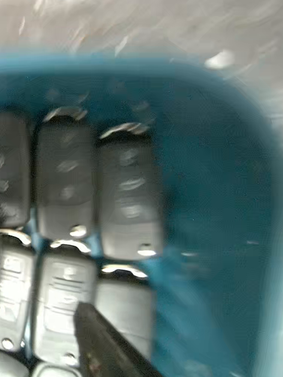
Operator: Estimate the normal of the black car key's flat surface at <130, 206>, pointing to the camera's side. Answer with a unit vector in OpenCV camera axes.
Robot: [0.36, 0.14, -0.92]
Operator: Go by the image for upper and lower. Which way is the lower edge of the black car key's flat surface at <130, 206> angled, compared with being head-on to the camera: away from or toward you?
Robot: Away
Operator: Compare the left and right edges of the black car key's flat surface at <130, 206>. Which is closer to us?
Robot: Left
